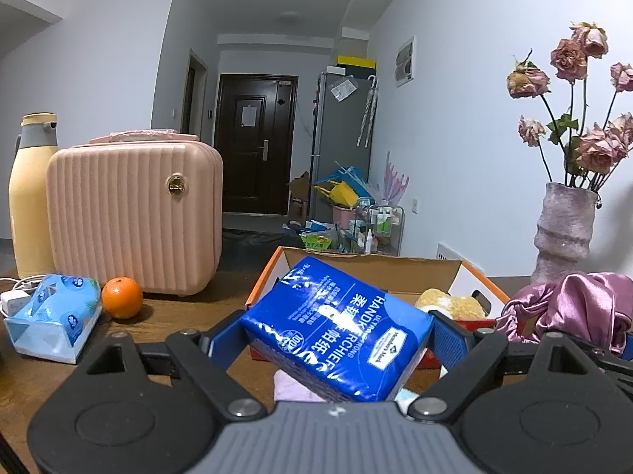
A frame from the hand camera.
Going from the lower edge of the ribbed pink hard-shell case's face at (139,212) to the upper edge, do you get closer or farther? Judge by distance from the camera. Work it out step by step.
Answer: Normal (right, down, forward): x=0.13, y=0.26, z=-0.96
Result: Closer.
